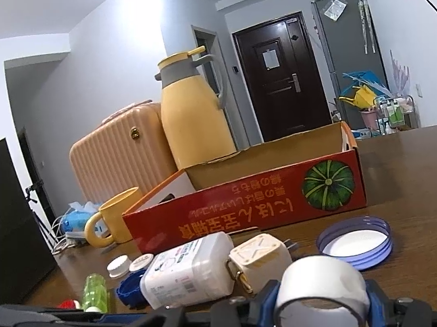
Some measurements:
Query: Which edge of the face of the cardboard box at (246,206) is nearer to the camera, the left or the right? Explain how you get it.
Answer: Normal (right, down, forward): x=-0.30, y=0.31, z=-0.90
Result: Right.
